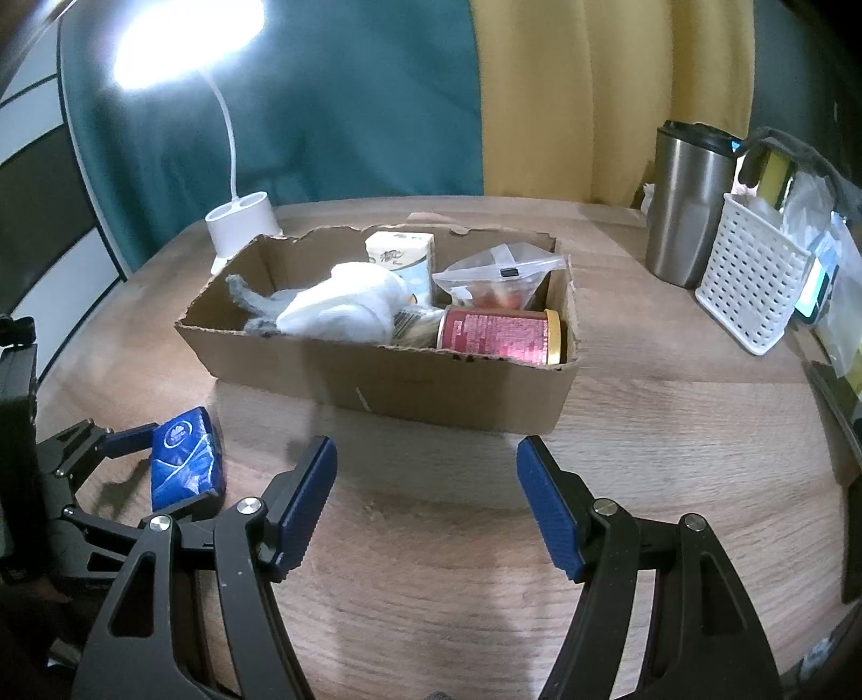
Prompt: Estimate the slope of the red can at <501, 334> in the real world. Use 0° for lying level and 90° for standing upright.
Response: 1 degree

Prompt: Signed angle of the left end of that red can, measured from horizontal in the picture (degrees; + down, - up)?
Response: -7

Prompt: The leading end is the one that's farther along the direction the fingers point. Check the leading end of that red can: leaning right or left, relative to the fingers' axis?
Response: left

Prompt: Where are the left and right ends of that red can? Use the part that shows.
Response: <439, 326> and <562, 342>

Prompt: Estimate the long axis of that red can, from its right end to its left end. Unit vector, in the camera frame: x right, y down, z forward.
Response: x=-0.96, y=-0.13, z=0.24

